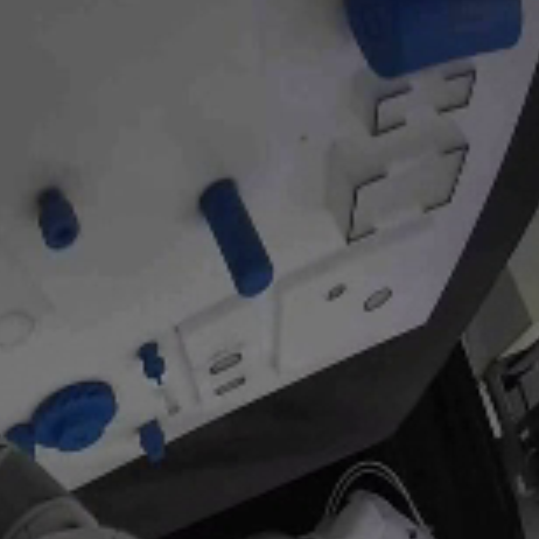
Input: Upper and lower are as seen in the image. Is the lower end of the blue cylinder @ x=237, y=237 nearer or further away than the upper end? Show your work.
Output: Ends: lower x=260, y=291; upper x=211, y=184
Axis, upper to lower (right, down, forward): (0.42, 0.82, -0.38)
Result: Nearer.
